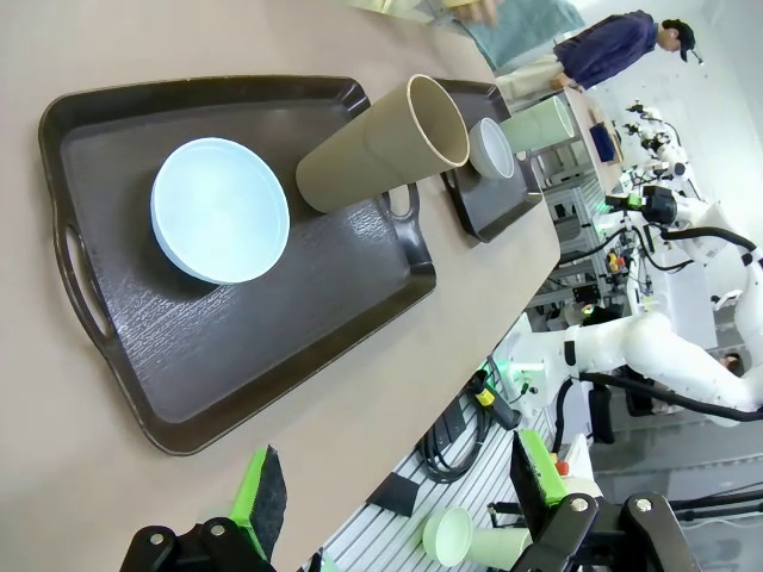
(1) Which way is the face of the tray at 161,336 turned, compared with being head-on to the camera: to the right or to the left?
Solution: right
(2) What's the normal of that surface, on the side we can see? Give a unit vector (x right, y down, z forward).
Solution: (0.73, -0.19, -0.66)
